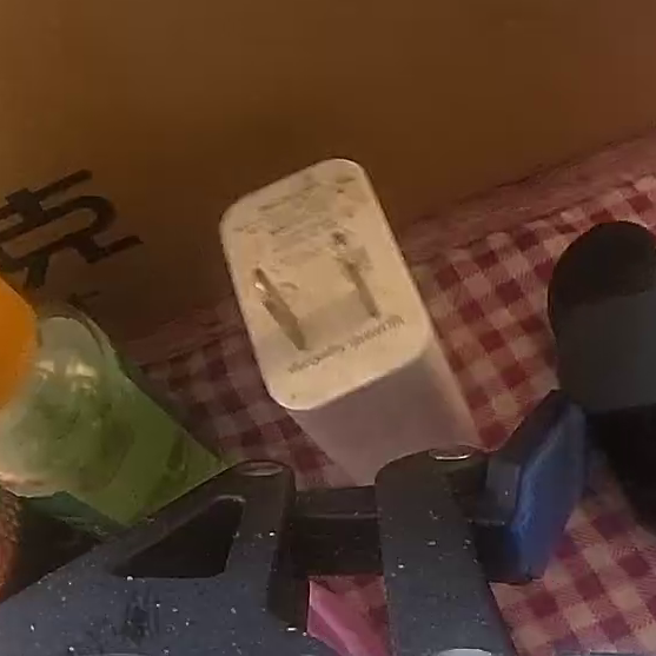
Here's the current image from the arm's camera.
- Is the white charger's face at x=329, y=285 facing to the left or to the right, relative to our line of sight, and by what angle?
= 17° to the left
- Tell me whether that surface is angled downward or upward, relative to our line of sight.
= upward
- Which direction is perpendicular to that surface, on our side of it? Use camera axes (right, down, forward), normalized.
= (-0.27, -0.44, -0.86)
